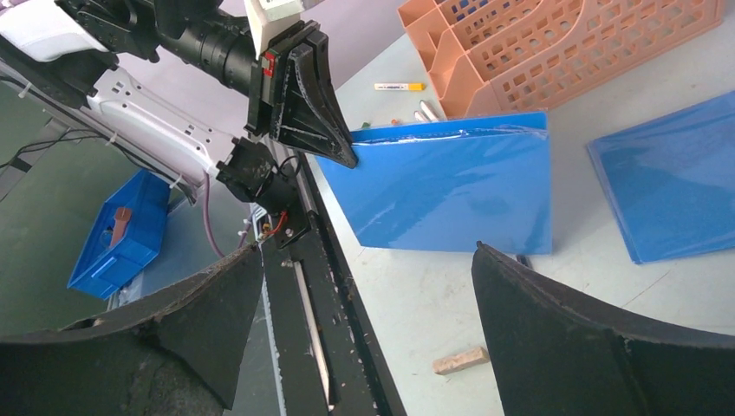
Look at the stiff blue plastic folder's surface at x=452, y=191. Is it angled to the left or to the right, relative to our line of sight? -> left
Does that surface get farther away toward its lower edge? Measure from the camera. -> yes
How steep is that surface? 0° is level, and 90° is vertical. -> 79°
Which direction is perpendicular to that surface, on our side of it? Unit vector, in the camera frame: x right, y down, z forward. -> x=-0.32, y=0.74, z=-0.59
